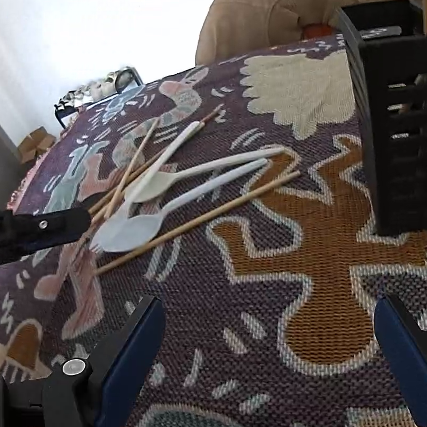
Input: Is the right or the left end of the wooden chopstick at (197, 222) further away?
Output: left
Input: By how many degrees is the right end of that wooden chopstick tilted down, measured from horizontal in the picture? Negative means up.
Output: -27
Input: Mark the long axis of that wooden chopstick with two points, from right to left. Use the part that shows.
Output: (300, 172) and (95, 274)
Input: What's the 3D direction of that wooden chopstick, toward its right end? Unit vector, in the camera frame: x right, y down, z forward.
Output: x=0.89, y=-0.44, z=-0.12
